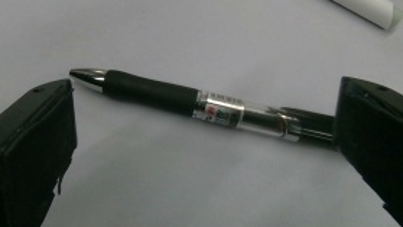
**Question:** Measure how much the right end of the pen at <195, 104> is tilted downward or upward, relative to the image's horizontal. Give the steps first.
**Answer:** Ends: right <332, 136>; left <69, 73>
Result: Downward by 13 deg

